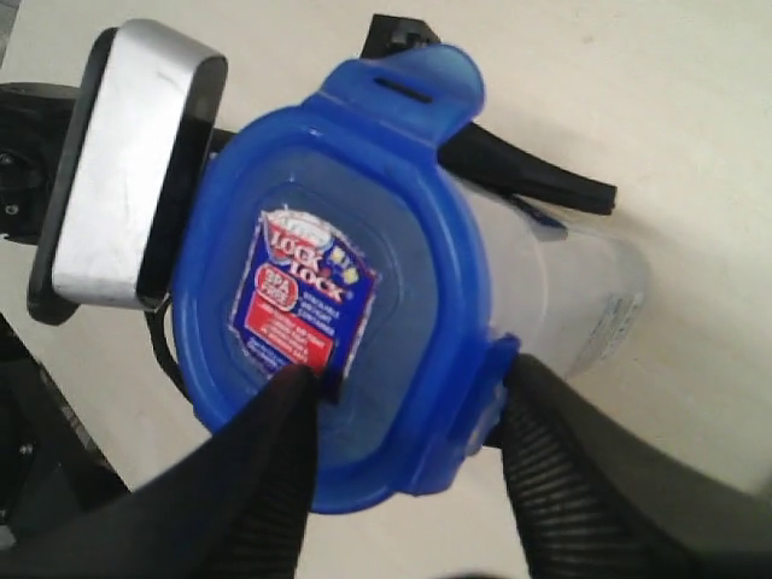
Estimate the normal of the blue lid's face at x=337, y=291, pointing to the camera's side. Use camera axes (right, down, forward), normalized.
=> [-0.57, 0.09, -0.82]
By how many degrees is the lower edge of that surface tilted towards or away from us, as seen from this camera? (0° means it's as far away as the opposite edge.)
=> 7° away from us
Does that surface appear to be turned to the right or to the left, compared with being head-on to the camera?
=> to the left
